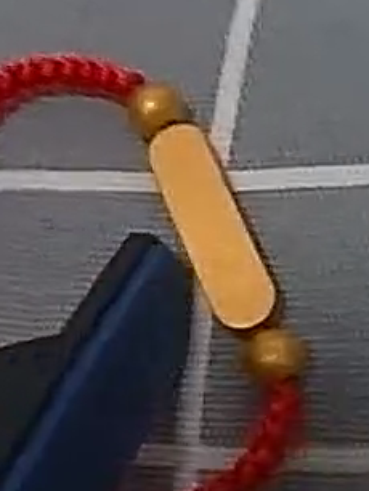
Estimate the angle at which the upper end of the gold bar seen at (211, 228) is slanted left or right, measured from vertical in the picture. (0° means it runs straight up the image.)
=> 23 degrees left
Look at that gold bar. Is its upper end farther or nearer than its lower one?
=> farther
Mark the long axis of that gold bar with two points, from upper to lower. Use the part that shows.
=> (169, 127) and (256, 328)
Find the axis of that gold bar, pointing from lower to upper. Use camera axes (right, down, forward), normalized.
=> (-0.34, -0.85, 0.40)
